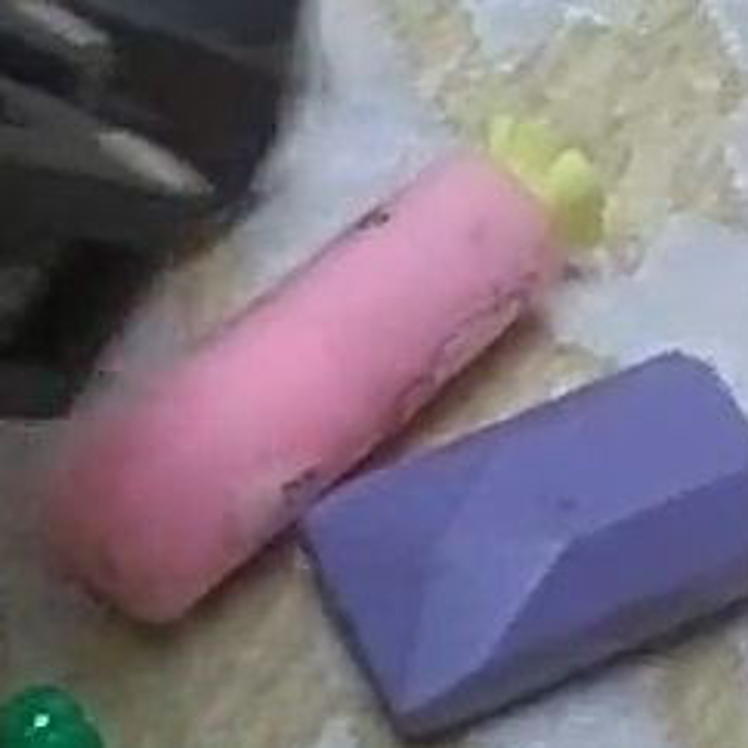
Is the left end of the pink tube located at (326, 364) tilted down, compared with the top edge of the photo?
yes
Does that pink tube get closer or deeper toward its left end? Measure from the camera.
closer
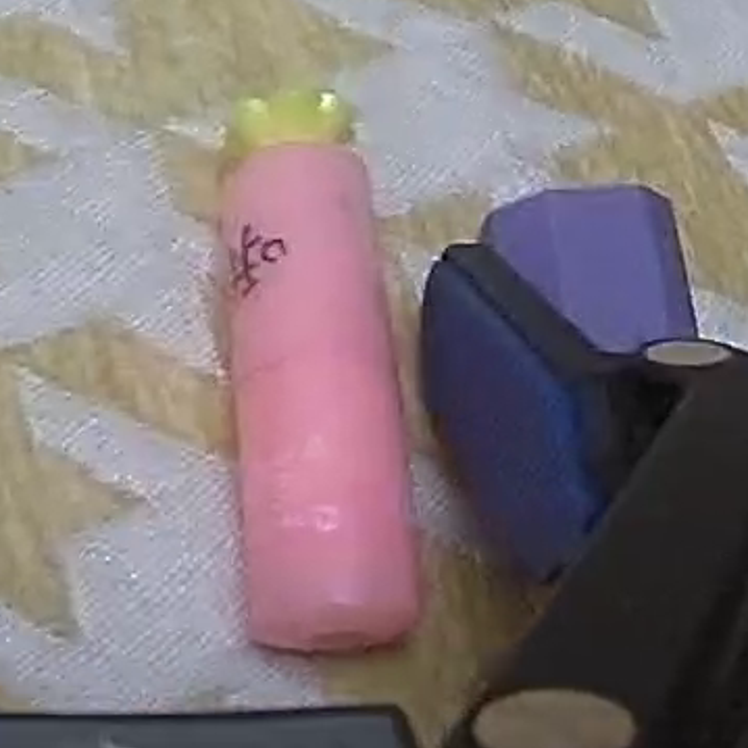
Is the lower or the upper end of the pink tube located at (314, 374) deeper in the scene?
the upper end
